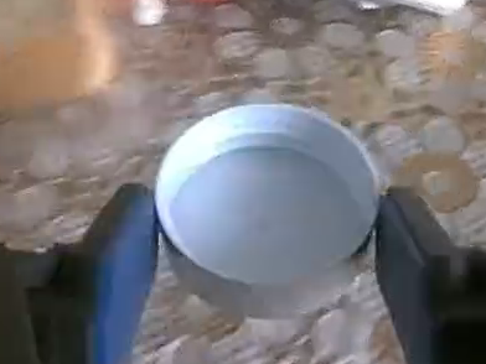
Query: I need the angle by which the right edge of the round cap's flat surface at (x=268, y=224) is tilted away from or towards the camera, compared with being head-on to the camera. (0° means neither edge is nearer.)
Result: towards the camera by 1 degree
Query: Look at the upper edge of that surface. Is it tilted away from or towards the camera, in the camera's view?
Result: away from the camera
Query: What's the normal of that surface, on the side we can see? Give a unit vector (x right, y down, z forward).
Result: [-0.03, -0.59, -0.80]
